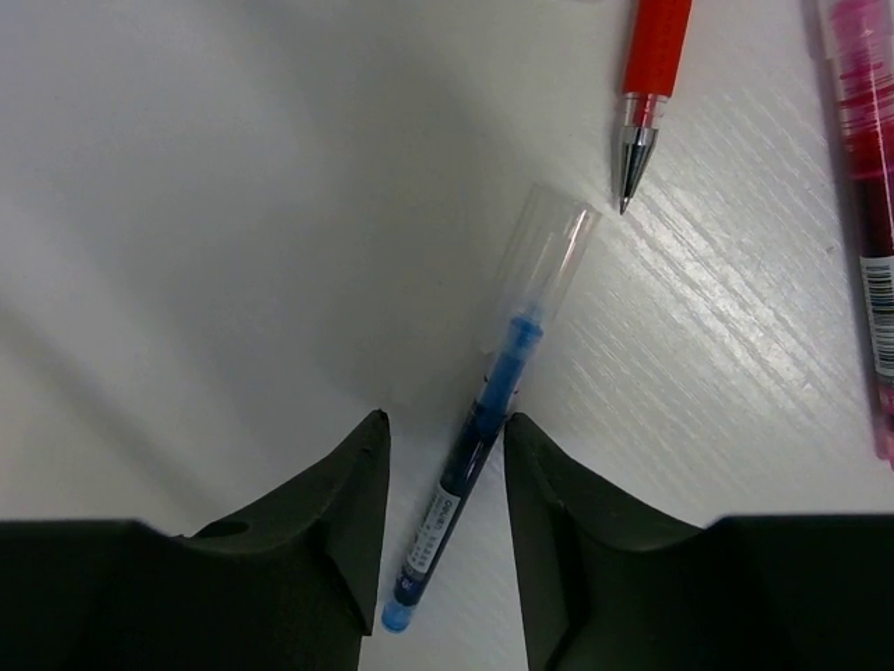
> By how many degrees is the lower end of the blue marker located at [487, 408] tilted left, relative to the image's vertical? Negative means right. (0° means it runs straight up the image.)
22
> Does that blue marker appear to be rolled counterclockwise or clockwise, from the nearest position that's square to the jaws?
Clockwise
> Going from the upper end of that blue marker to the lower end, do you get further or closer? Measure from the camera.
Further
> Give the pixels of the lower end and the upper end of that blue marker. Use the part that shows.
[395, 633] and [573, 197]
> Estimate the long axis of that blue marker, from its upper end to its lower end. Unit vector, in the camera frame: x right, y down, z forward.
x=-0.33, y=0.90, z=0.28
